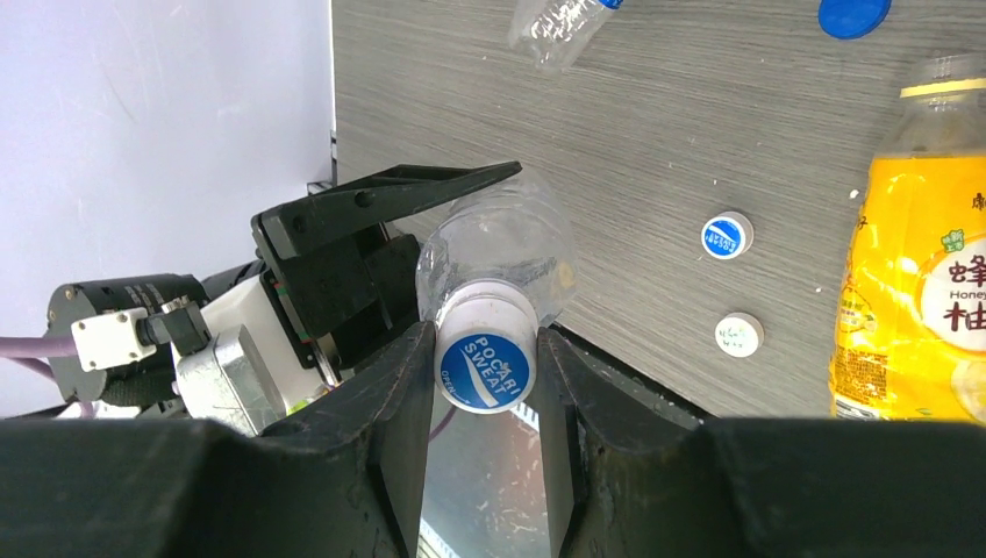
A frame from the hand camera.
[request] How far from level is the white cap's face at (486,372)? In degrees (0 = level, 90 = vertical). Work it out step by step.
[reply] Normal (right, down, forward): x=-0.06, y=0.33, z=-0.94
Up: x=-0.70, y=0.27, z=-0.66
Result: 41 degrees
